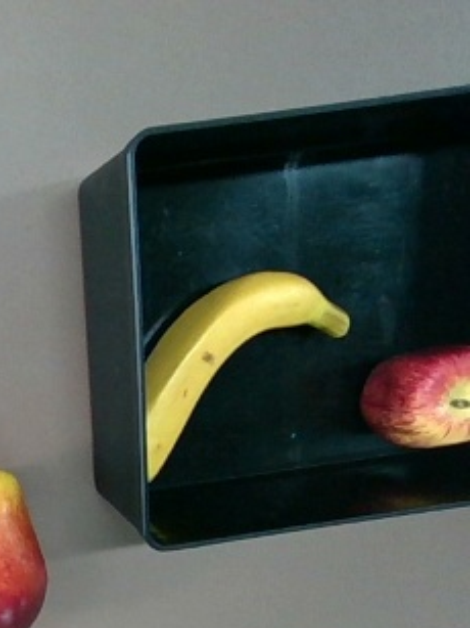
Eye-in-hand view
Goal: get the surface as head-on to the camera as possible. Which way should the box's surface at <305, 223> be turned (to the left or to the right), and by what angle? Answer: Turn it left by 34°
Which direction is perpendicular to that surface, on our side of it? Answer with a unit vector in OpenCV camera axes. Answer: (0.51, 0.03, -0.86)
